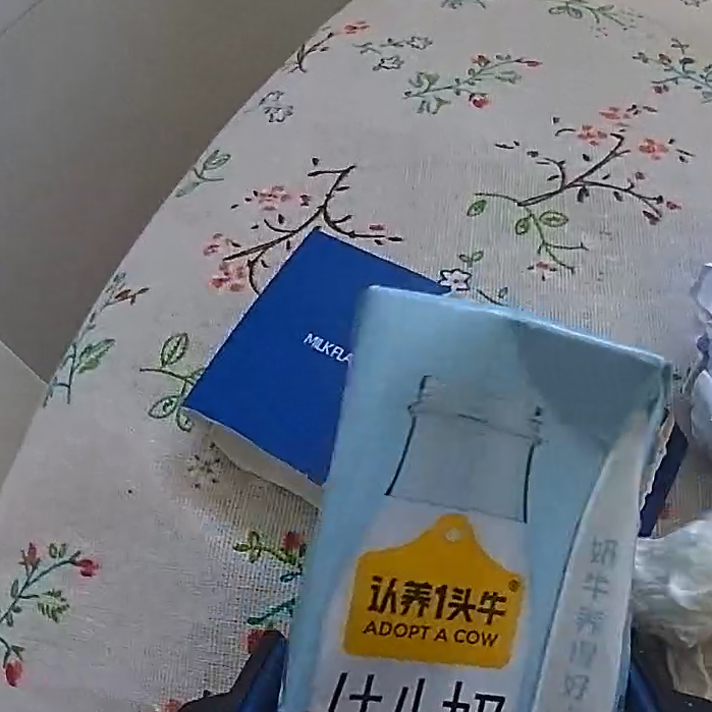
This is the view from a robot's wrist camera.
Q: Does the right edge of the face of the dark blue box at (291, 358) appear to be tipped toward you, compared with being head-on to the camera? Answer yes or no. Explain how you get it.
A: Normal (right, down, forward): [-0.14, -0.49, -0.86]
Result: Yes.
